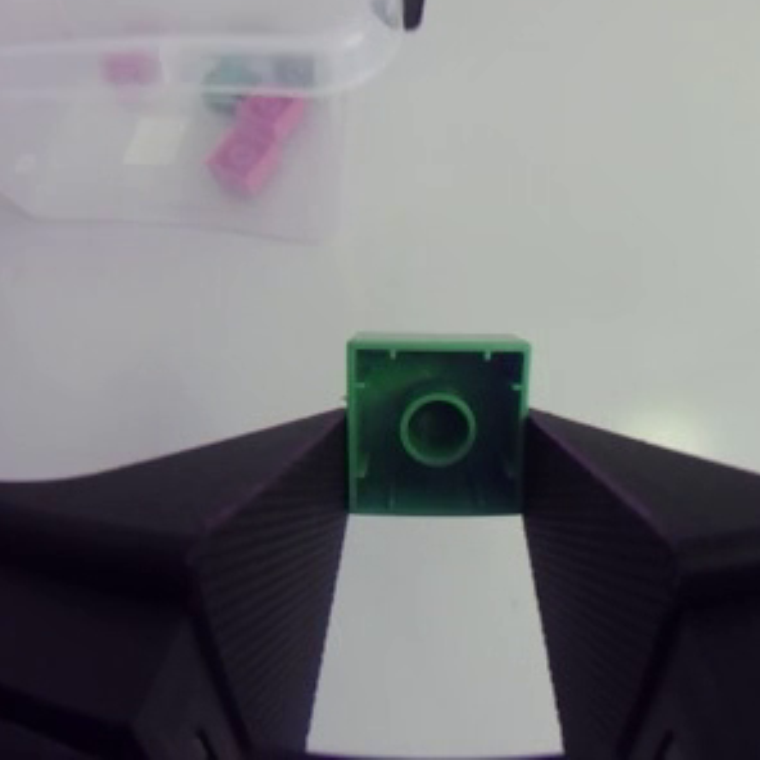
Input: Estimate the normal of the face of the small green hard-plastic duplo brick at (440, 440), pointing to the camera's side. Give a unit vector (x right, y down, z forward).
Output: (-0.06, 0.21, -0.98)
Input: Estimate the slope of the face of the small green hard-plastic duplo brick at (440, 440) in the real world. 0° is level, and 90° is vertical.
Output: 26 deg
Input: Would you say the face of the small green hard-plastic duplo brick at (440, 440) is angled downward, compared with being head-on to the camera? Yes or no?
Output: Yes
